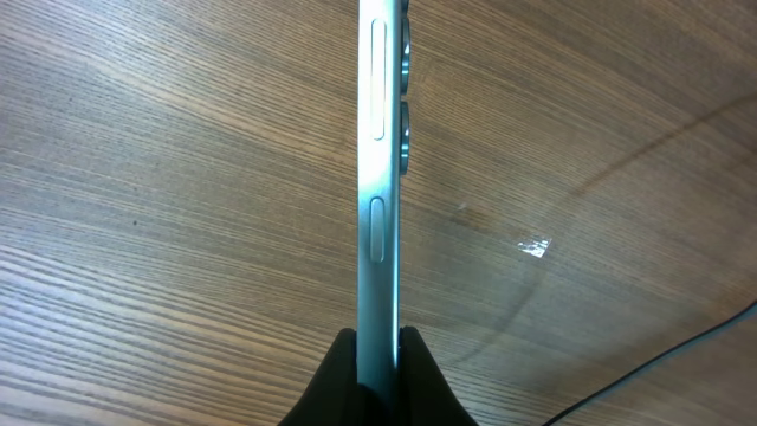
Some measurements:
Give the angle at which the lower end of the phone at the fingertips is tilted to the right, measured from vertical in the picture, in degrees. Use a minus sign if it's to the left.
-1
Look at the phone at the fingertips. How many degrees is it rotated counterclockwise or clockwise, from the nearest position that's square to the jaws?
0°
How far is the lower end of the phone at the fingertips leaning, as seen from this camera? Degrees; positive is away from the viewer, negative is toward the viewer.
2
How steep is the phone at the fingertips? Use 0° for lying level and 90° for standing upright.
9°
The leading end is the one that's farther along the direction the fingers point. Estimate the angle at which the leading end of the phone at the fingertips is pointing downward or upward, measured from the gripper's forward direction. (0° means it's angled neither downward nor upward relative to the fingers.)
66° upward
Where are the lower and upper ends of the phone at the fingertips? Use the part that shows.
(378,409) and (382,0)
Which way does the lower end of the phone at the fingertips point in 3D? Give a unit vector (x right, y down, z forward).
[-0.01, 1.00, 0.04]
